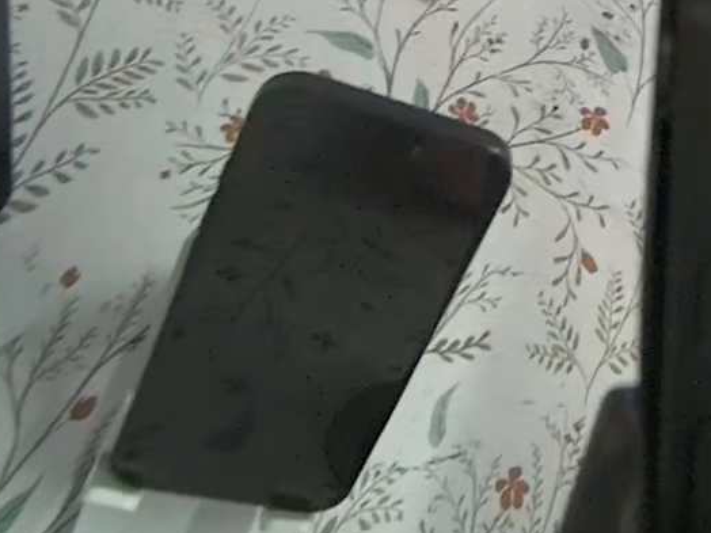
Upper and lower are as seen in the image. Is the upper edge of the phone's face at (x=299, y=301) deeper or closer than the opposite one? closer
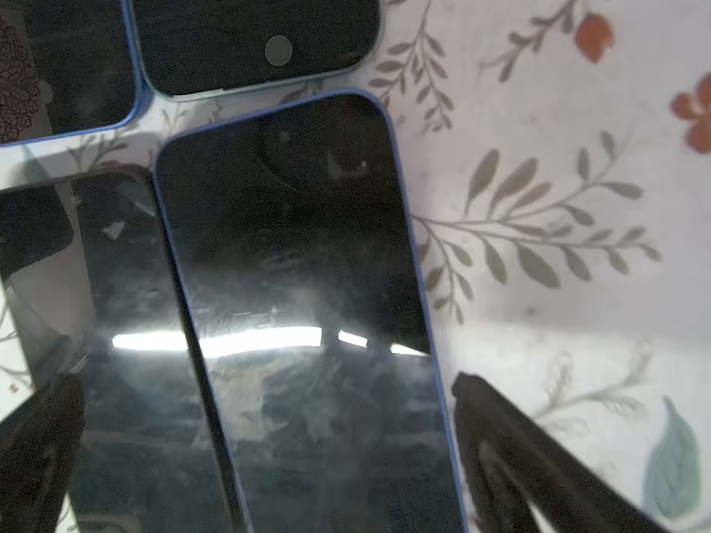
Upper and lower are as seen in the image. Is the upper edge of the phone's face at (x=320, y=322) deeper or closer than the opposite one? closer
